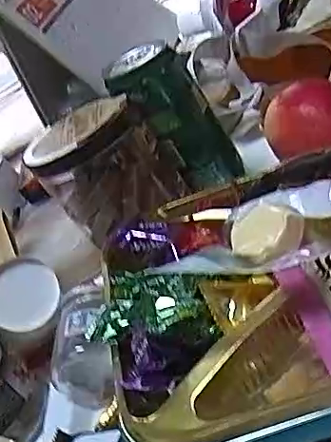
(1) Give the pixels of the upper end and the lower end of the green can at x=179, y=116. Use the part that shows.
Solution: x=130, y=49 and x=225, y=184
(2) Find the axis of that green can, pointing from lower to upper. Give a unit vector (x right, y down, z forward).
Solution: [-0.52, -0.74, -0.42]
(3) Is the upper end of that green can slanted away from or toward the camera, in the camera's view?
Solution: toward
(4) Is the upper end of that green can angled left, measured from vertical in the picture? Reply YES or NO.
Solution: YES
